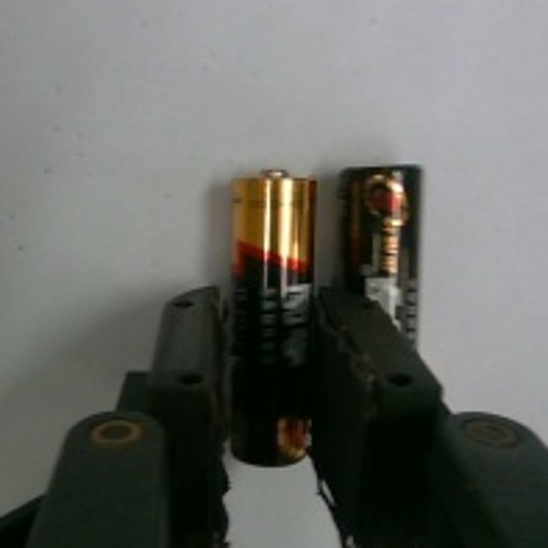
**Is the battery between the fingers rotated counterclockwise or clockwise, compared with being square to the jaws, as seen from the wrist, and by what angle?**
0 degrees

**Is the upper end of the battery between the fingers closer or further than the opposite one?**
Closer

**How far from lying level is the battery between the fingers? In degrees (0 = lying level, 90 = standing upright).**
0 degrees

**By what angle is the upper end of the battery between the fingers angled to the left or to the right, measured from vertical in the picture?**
1 degree right

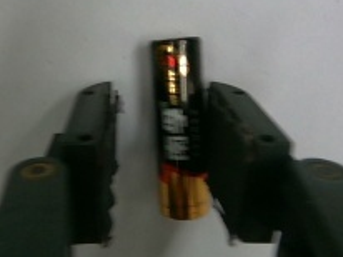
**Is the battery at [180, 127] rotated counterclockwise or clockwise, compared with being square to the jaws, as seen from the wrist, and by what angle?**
2 degrees CCW

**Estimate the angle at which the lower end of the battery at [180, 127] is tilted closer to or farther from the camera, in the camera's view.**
9 degrees farther

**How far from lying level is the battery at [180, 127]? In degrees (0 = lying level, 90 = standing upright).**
4 degrees

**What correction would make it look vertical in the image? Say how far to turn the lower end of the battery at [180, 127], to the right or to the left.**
Turn it 1 degree left

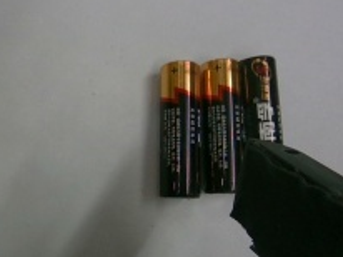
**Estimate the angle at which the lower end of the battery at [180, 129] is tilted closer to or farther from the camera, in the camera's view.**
10 degrees closer

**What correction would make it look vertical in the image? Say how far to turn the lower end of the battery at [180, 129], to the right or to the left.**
0 degrees

